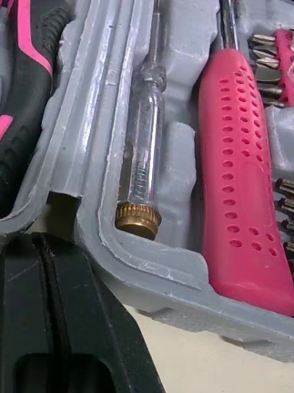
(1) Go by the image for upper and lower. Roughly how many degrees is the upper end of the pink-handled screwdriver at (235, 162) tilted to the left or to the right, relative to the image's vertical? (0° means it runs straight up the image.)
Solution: To the left by 6°
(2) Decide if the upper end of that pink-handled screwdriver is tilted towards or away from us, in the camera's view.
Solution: Away from us
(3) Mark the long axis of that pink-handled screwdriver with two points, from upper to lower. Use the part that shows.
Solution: (218, 1) and (252, 314)
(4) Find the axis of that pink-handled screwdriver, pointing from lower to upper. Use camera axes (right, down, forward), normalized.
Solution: [0.04, -0.77, 0.63]
